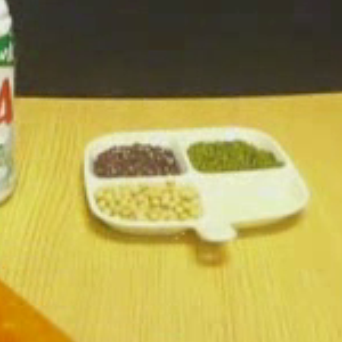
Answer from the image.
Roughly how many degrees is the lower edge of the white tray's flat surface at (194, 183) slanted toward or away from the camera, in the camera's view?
58° toward
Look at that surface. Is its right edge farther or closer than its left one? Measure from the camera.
farther
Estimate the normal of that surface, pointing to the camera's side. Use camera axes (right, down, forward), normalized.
x=0.10, y=-0.85, z=-0.51
